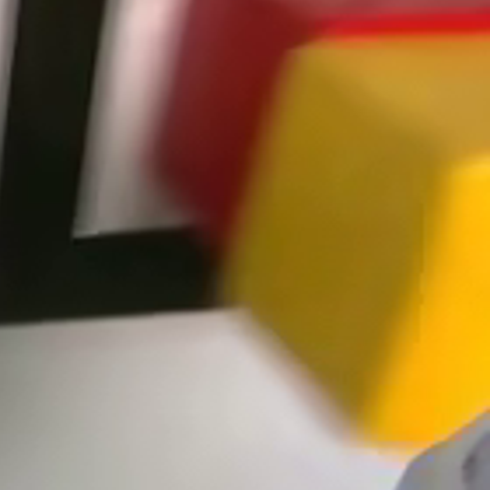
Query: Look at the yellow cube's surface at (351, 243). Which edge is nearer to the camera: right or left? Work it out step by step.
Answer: Normal (right, down, forward): (-0.91, -0.01, -0.41)
Result: The right edge
